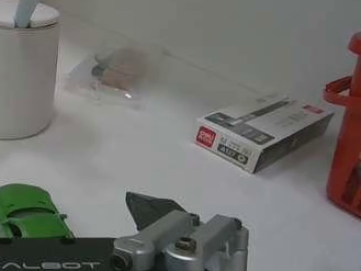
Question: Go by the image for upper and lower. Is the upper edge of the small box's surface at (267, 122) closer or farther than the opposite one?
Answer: Farther.

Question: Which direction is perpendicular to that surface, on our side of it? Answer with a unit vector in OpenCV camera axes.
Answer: x=0.26, y=-0.86, z=-0.43

